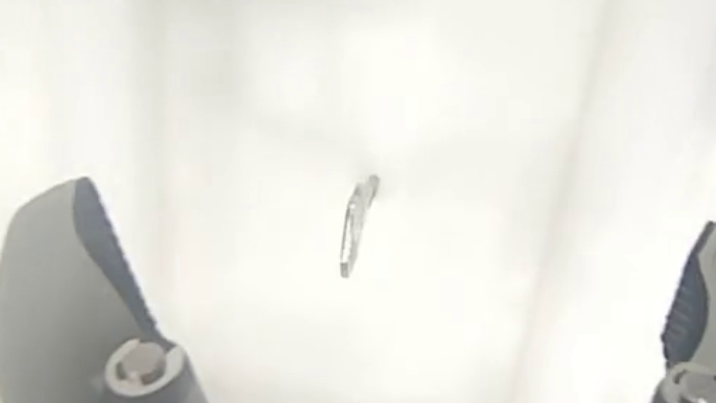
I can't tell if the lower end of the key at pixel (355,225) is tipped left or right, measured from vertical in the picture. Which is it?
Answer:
Left
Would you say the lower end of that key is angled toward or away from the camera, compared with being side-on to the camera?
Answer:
Away from the camera
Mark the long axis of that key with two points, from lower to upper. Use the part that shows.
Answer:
(342,278) and (367,172)
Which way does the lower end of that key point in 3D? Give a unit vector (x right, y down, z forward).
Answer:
[-0.22, 0.92, 0.32]
